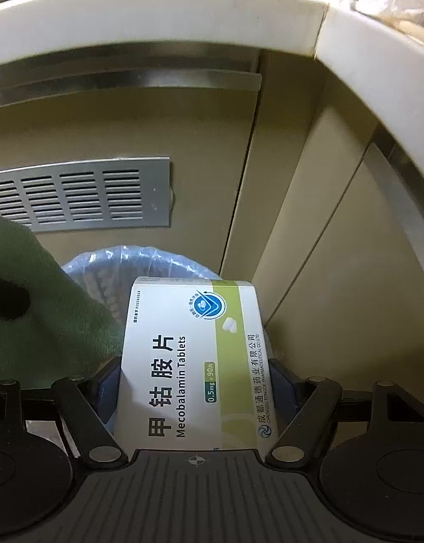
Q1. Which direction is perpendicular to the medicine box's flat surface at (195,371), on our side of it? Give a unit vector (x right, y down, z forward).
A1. [0.05, -0.71, -0.71]

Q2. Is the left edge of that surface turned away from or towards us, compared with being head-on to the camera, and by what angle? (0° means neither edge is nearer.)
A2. 1° towards

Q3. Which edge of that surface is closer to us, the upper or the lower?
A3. Lower

